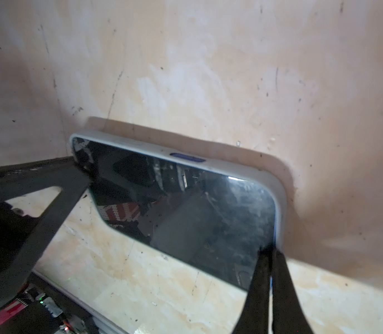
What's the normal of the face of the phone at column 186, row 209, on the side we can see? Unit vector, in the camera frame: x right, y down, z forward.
(-0.66, 0.40, -0.63)
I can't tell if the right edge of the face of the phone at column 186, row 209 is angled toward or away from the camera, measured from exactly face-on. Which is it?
Toward the camera.
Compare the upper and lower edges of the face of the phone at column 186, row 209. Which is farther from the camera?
The lower edge.
